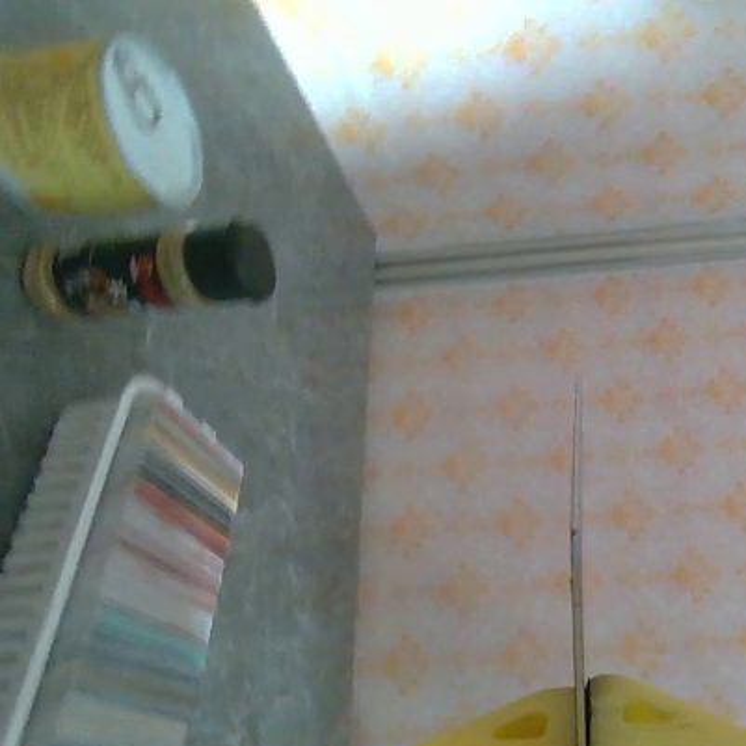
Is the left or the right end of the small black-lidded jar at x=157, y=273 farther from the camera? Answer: left
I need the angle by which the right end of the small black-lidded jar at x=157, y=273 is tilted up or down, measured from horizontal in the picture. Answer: 6 deg up
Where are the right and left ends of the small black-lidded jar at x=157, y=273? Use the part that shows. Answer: x=273, y=261 and x=24, y=287
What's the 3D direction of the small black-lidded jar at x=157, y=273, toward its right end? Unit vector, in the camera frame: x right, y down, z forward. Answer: (0.95, -0.11, -0.30)
